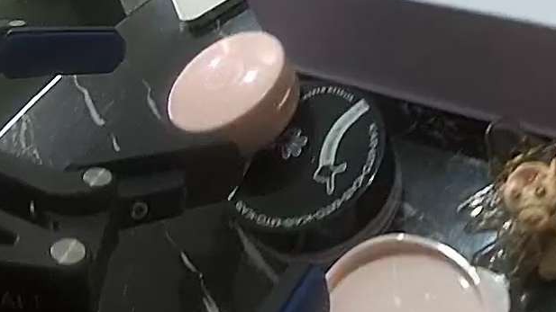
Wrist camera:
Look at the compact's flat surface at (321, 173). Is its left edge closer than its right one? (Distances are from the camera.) No.
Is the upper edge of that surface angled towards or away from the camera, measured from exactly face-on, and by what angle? Away from the camera by 34°.
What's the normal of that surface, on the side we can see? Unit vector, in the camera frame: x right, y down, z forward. (-0.38, -0.55, -0.75)
